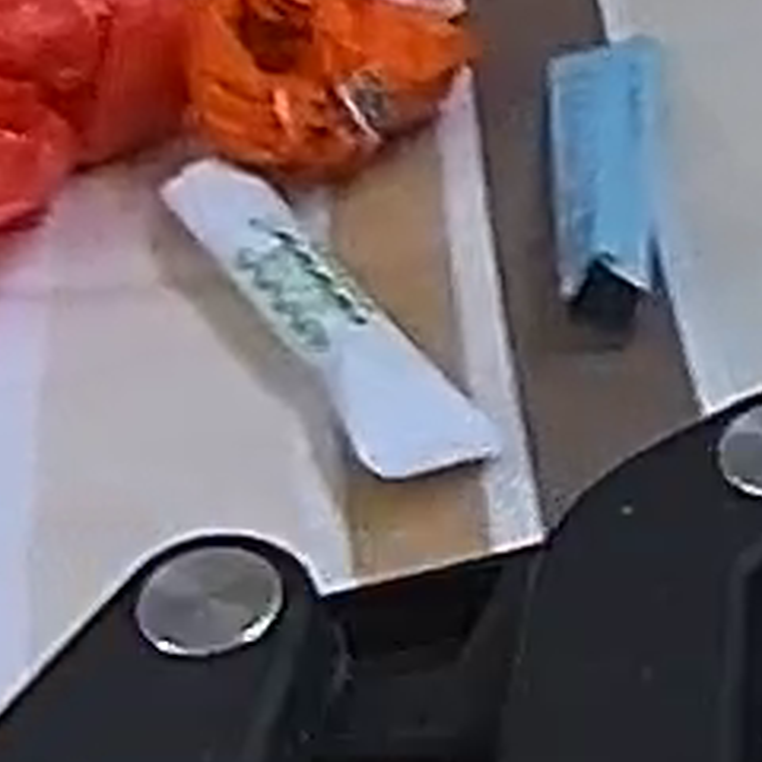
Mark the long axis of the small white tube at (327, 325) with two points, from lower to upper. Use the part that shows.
(471, 484) and (189, 160)
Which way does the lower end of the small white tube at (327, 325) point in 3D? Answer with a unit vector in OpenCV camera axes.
(0.50, 0.54, -0.68)
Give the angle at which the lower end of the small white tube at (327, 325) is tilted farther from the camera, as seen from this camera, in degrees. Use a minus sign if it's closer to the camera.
-45
